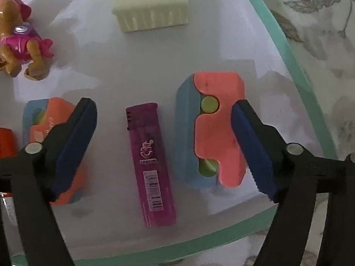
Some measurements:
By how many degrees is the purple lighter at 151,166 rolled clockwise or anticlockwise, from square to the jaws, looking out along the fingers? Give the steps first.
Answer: Ends: upper 141,103; lower 161,227
Axis, lower to upper (right, down, forward): x=-0.17, y=-0.98, z=0.08
Fingers: x=-0.06, y=-0.61, z=0.79
Result: anticlockwise by 12 degrees
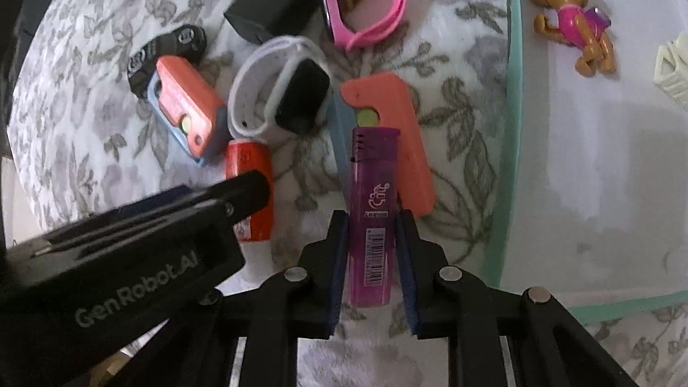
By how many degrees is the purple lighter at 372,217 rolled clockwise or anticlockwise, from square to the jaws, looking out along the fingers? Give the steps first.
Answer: Ends: upper 375,126; lower 369,307
Axis, lower to upper (right, down, forward): x=0.02, y=-0.99, z=-0.13
Fingers: x=0.08, y=-0.42, z=0.90
Result: clockwise by 1 degree
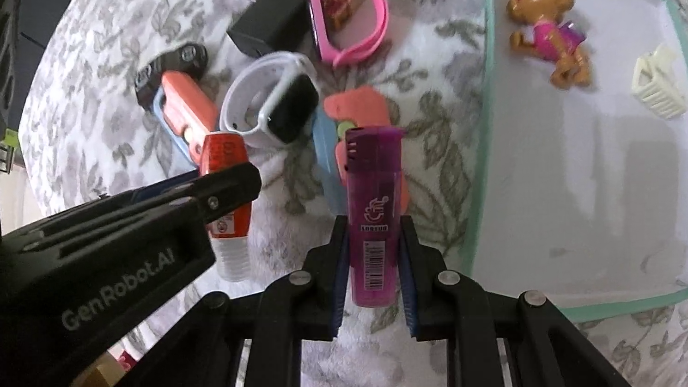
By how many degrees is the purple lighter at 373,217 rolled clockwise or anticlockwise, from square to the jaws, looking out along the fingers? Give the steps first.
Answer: Ends: lower 372,306; upper 374,126
Axis, upper to lower (right, down, forward): x=0.03, y=0.91, z=0.41
Fingers: x=0.08, y=-0.40, z=0.91
Result: 0 degrees
